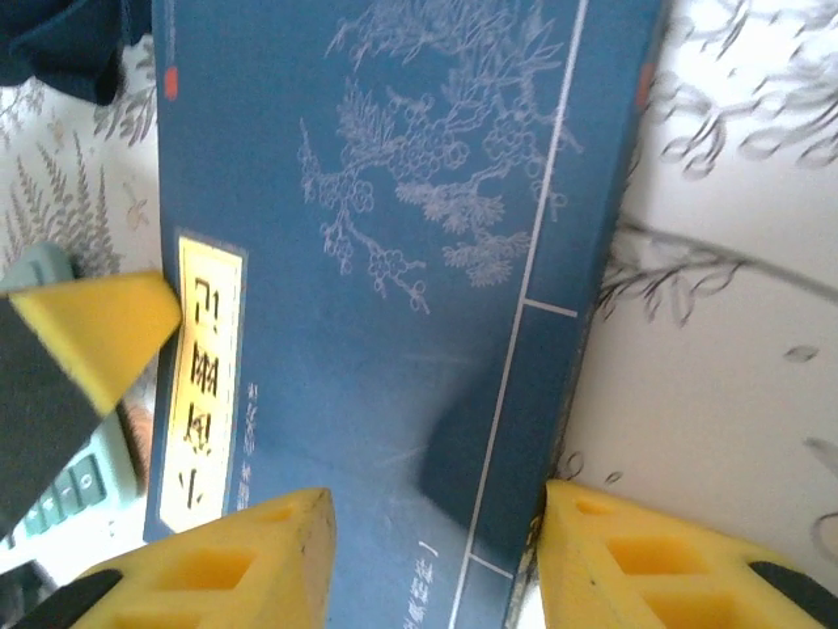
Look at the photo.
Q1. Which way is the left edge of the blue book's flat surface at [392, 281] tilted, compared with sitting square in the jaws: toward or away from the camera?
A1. Away.

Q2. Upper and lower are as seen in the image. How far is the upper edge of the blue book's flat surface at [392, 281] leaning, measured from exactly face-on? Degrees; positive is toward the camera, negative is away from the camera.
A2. 5

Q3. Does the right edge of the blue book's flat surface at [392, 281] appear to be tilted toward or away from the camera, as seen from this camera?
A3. Toward.

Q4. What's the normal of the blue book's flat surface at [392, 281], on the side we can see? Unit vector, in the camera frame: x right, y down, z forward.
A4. x=-0.59, y=0.12, z=-0.80

